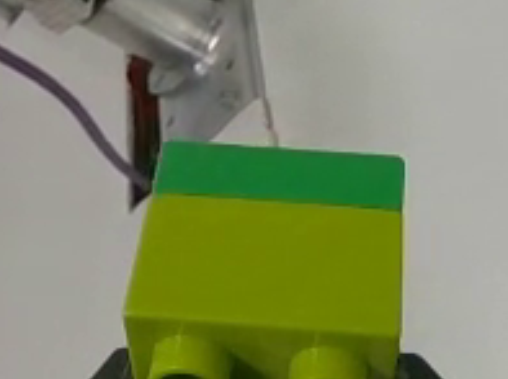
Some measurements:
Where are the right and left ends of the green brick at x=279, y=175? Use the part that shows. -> x=402, y=184 and x=156, y=166
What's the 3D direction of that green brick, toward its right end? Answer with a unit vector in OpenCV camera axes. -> (0.99, 0.07, -0.08)
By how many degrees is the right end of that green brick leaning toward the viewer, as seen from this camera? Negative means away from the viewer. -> 3
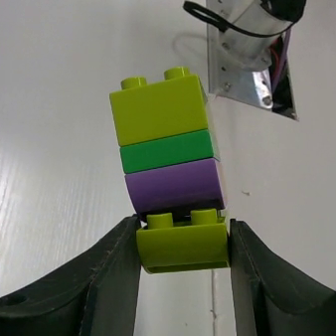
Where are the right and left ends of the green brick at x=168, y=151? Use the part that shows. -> x=214, y=143 and x=121, y=161
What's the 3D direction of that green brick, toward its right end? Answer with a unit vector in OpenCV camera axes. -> (0.97, -0.19, -0.17)
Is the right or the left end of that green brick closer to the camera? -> Right
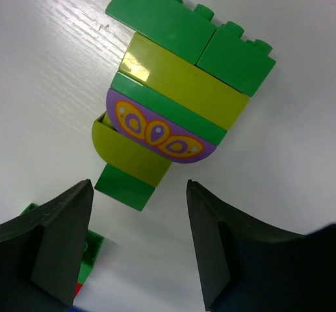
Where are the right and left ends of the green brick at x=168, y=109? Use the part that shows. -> x=222, y=139 and x=113, y=78
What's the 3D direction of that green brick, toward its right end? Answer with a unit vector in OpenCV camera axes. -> (0.87, 0.46, 0.17)
